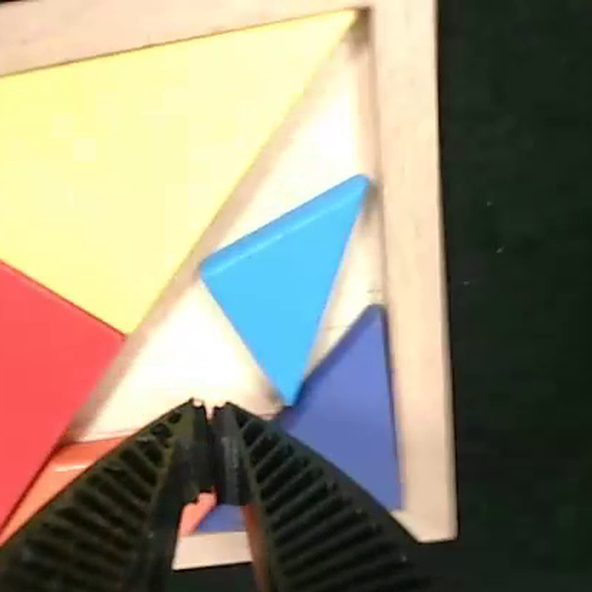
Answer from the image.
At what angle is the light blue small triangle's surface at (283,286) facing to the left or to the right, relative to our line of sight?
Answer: Right by 3 deg
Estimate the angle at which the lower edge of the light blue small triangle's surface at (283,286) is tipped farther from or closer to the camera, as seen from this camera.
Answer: Farther by 20 deg
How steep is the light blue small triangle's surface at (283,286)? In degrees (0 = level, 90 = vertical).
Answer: 3 deg
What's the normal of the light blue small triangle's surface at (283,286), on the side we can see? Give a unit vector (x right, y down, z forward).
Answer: (0.06, 0.35, -0.93)
